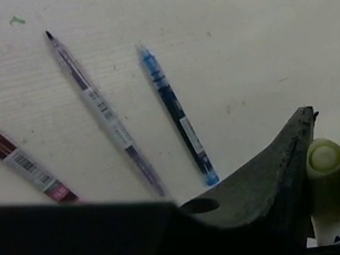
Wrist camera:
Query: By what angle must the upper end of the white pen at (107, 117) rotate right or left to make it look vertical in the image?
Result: turn it 36 deg right
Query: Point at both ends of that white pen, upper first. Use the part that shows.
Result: (45, 32) and (165, 196)
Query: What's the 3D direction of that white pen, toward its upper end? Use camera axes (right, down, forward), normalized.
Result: [-0.55, -0.82, -0.16]
